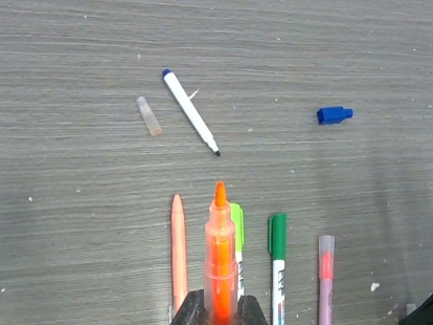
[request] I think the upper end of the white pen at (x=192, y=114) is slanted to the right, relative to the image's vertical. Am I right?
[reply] No
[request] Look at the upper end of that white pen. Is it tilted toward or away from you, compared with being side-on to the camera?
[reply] Away
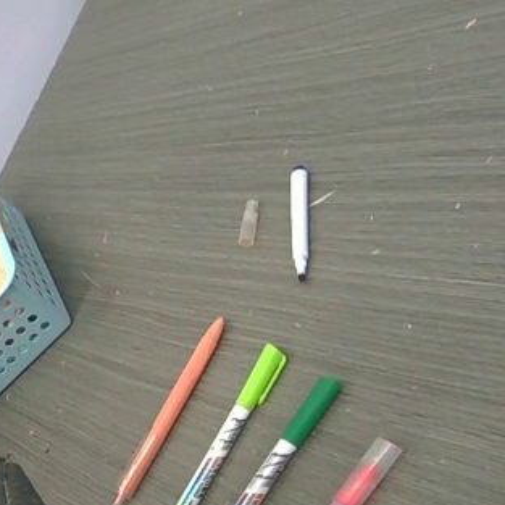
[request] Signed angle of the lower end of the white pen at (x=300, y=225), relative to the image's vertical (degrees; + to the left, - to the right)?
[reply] -1
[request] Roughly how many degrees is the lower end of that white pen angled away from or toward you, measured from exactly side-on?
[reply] Toward by 35 degrees
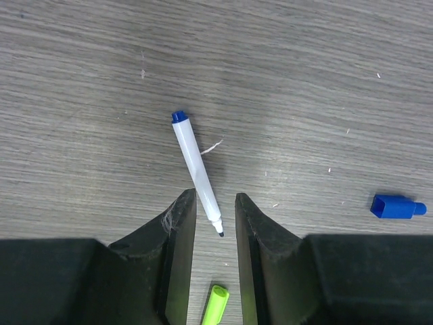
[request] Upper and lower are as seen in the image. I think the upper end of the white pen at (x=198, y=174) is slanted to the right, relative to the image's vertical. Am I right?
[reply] No
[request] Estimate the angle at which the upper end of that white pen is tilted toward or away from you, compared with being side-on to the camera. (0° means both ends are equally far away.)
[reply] Toward by 25 degrees
